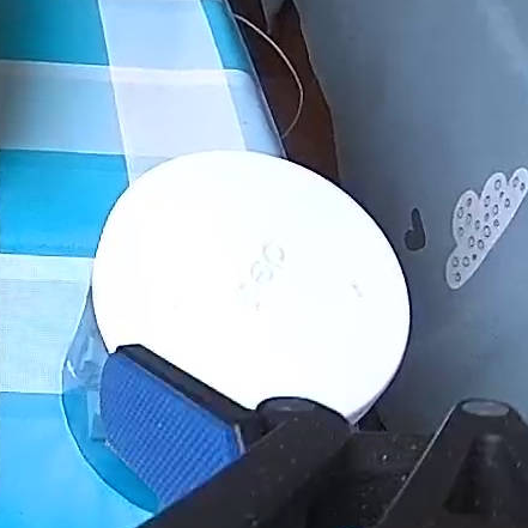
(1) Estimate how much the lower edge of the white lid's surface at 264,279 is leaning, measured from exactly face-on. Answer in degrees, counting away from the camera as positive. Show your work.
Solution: Normal (right, down, forward): [0.31, -0.58, -0.76]
Result: -36
